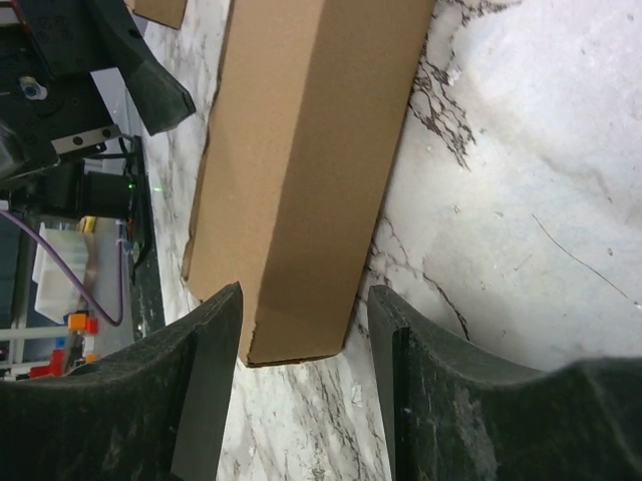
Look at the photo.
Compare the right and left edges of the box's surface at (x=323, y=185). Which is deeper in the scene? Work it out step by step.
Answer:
Normal (right, down, forward): [0.47, 0.27, -0.84]
Result: Right.
